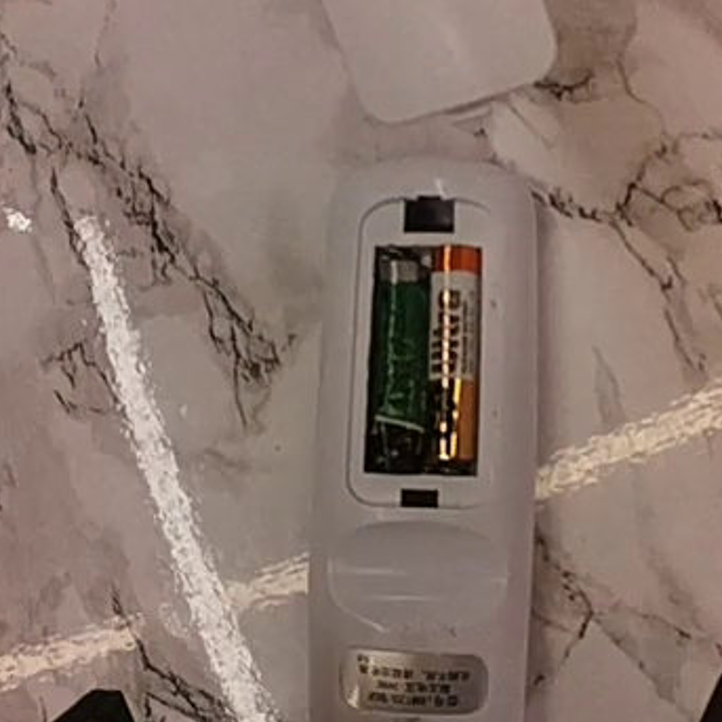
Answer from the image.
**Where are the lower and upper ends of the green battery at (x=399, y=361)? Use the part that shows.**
(x=394, y=472) and (x=405, y=249)

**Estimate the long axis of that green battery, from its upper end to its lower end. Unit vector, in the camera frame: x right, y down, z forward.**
(-0.06, 0.98, -0.17)

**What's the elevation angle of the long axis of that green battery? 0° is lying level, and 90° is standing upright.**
1 degree

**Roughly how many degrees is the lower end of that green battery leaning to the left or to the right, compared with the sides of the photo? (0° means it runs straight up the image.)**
3 degrees left

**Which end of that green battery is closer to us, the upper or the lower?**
lower

